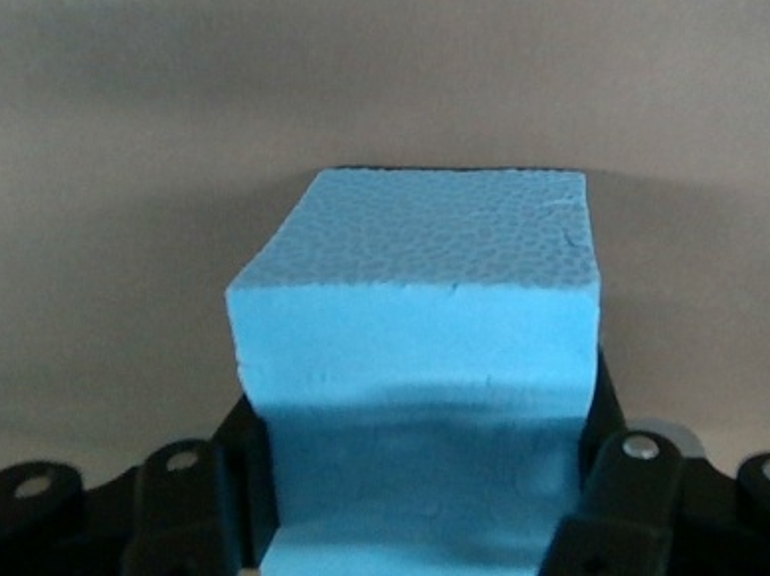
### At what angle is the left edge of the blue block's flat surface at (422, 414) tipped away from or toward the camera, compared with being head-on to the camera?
6° away.

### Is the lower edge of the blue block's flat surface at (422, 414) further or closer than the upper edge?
Further.

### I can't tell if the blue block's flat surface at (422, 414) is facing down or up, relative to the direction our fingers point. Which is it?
Down.

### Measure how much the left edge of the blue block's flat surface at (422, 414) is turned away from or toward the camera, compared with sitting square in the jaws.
2° away.

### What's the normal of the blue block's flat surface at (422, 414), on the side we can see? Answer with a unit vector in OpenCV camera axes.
(-0.14, 0.49, -0.86)

